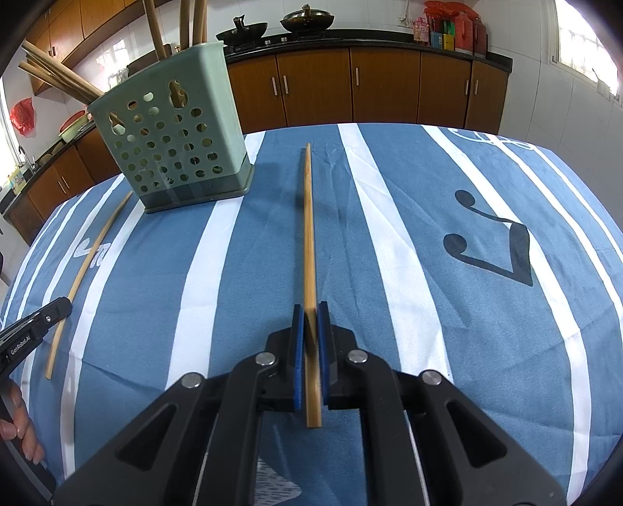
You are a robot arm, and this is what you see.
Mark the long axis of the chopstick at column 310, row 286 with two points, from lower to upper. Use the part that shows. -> column 314, row 427 and column 306, row 143
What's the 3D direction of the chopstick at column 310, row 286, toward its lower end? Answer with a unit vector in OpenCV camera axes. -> [0.03, 0.76, -0.66]
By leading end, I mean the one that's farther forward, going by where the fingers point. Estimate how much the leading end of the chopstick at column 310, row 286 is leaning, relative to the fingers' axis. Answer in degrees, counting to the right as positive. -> -2
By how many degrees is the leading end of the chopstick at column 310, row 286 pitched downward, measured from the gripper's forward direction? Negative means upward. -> -34
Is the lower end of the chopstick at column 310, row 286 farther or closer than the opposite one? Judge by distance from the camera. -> closer
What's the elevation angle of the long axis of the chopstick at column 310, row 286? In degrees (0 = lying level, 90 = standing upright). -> 1°
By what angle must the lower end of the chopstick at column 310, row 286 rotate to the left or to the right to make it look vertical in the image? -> turn it left by 2°
